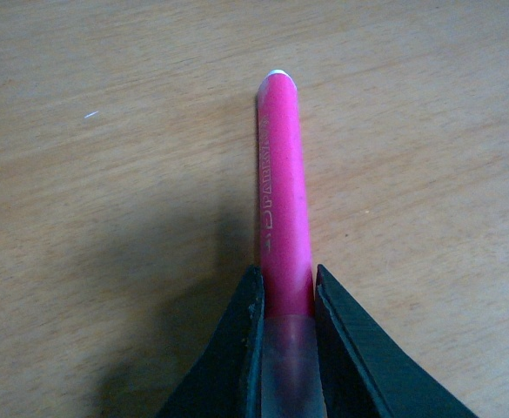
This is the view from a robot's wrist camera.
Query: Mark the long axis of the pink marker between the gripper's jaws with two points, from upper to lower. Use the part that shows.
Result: <276, 70> and <288, 317>
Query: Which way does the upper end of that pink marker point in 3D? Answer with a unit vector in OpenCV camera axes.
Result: (0.00, -0.85, 0.53)
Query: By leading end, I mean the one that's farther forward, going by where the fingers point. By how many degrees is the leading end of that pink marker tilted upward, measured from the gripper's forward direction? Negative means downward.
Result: 29
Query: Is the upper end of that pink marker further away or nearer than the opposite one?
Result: further away
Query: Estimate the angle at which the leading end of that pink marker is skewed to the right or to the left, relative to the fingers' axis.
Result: 0 degrees
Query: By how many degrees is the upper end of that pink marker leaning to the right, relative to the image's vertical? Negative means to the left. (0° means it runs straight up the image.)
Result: -3
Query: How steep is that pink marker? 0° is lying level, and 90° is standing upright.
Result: 2 degrees
